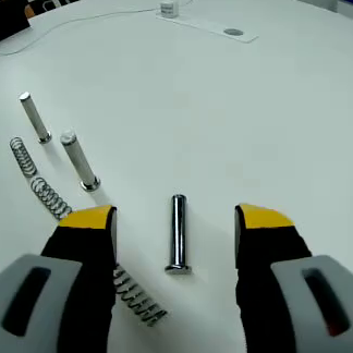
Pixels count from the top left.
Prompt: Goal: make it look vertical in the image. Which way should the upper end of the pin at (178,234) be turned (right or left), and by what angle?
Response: turn it left by 1°

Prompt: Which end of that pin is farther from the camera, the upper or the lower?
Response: the upper end

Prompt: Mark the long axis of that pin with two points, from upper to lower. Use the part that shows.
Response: (179,194) and (177,273)

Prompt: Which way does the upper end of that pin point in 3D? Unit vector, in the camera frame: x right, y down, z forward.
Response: (0.02, -0.80, 0.60)

